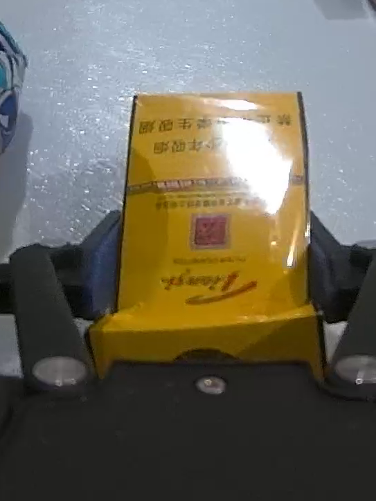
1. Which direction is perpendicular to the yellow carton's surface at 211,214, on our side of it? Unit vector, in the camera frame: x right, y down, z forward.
(-0.15, -0.41, -0.90)
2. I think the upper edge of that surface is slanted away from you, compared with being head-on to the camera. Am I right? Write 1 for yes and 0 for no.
1
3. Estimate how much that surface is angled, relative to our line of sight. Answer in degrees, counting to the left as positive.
7
